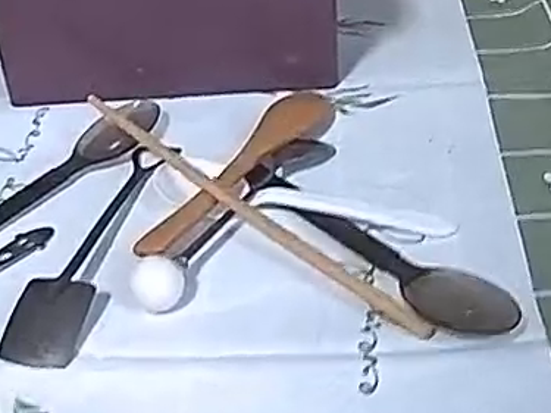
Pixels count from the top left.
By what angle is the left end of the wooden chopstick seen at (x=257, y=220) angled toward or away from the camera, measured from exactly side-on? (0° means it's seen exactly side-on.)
34° away from the camera
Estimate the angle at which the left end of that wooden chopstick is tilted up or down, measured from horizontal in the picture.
35° up
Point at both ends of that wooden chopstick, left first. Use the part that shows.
(x=86, y=99) and (x=432, y=336)
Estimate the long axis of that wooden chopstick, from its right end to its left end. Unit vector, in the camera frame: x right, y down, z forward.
[-0.71, -0.47, 0.53]
